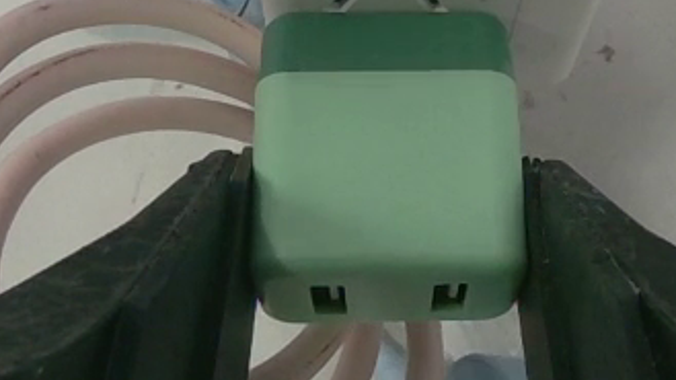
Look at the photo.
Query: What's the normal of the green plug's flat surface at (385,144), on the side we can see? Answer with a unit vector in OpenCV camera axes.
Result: (-0.06, -0.38, -0.92)
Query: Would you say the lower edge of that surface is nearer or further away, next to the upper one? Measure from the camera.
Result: Nearer.
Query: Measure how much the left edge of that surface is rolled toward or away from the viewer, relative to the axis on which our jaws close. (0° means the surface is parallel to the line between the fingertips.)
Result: 0°.
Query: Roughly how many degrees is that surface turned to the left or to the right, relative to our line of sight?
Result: To the left by 1°.
